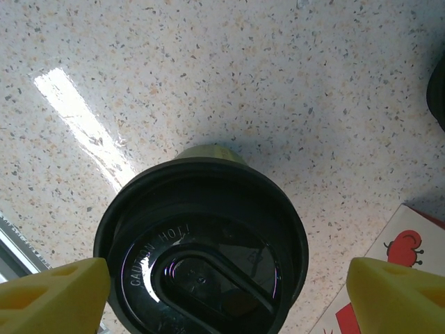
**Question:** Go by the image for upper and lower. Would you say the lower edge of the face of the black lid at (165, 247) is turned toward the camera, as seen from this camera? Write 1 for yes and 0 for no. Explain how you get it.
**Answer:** Normal (right, down, forward): x=0.03, y=0.28, z=-0.96
Result: 0

